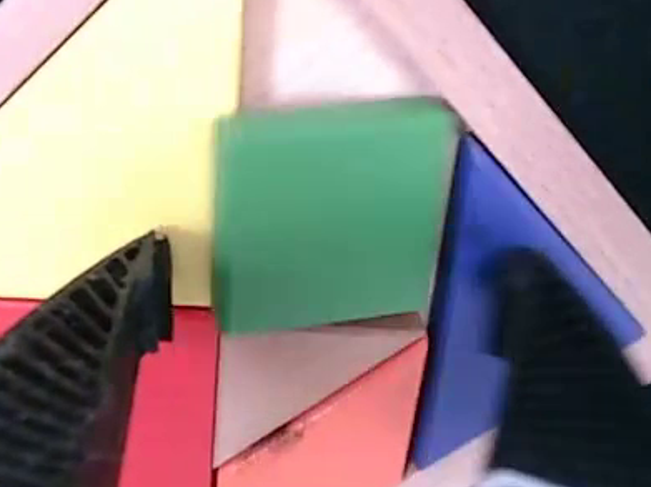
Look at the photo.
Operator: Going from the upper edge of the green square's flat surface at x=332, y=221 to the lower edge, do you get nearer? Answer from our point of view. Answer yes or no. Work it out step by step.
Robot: Normal (right, down, forward): x=0.26, y=0.47, z=-0.84
Result: no
